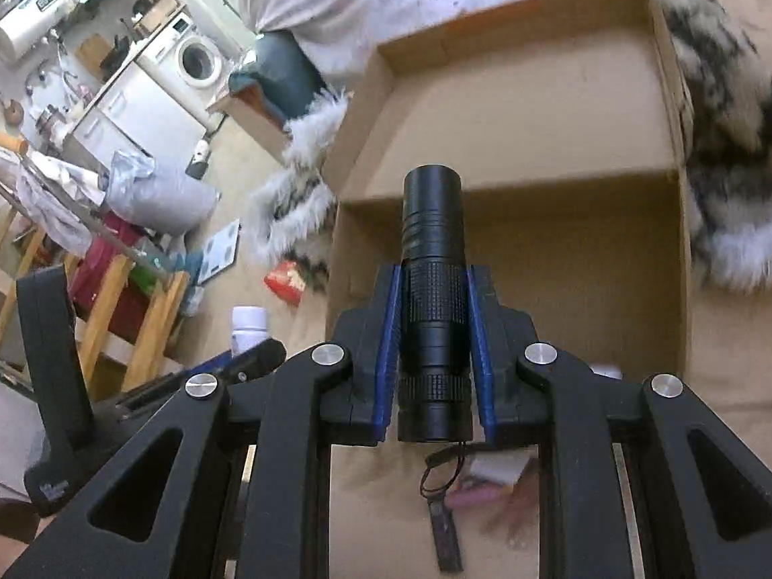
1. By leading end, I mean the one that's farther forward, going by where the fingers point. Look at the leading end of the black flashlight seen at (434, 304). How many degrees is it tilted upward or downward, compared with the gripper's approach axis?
43 degrees upward.
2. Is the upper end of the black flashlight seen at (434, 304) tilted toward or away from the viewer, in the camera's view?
Away from the viewer.
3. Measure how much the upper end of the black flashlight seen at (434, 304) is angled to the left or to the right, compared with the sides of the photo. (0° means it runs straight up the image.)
1 degree to the right.
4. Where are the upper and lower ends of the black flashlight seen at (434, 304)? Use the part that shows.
(436, 165) and (433, 442)
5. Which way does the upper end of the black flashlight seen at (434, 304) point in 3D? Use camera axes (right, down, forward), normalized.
x=0.06, y=-0.96, z=0.28
